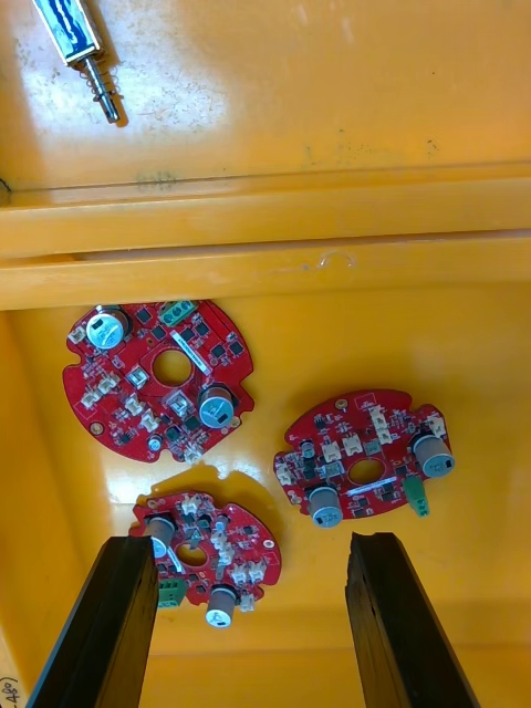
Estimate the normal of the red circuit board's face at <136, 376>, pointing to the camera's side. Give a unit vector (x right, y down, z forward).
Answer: (0.11, 0.27, -0.96)
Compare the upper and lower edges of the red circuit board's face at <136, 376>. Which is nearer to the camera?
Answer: upper
